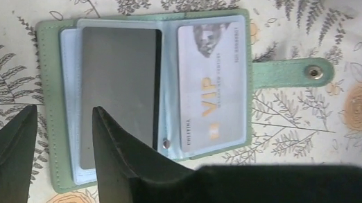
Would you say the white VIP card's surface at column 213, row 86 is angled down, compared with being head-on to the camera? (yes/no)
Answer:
yes
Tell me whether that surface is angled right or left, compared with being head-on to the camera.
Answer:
right
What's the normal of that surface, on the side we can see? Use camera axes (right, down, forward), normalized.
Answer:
[0.62, 0.18, -0.76]
